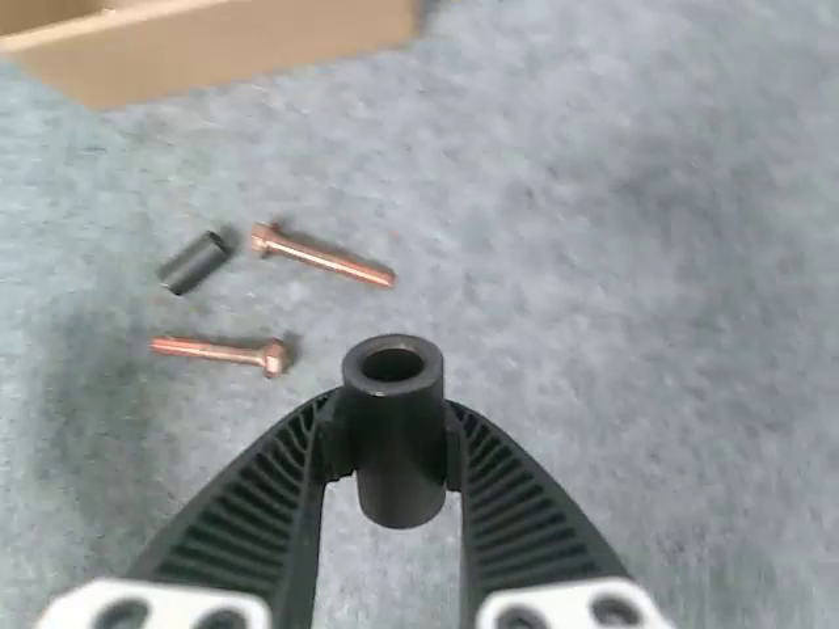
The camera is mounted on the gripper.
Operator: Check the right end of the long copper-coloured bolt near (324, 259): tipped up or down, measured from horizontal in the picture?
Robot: down
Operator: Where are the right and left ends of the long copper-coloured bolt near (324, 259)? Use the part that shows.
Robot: (393, 283) and (250, 235)
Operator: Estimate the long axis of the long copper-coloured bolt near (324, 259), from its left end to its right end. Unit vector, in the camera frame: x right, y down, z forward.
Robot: (0.95, 0.32, -0.06)
